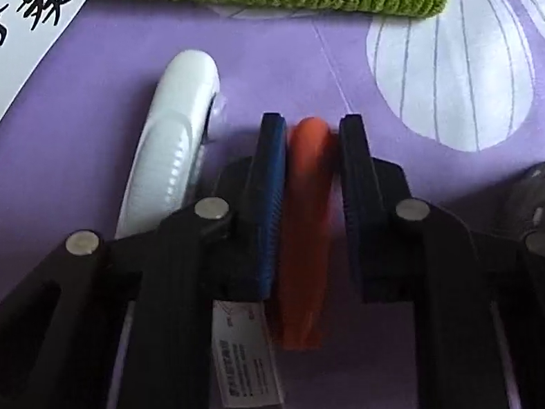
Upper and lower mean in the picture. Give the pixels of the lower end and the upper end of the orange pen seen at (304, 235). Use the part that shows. (295, 350) and (313, 117)
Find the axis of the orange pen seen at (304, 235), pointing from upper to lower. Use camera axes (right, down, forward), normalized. [-0.10, 0.99, -0.10]
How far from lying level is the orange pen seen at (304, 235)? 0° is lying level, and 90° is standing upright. 2 degrees
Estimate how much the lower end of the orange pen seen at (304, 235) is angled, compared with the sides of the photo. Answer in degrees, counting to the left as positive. 4
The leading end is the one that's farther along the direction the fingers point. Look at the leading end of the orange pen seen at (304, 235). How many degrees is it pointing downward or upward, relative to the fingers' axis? 44 degrees up
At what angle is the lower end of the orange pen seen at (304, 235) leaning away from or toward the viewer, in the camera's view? 2 degrees toward
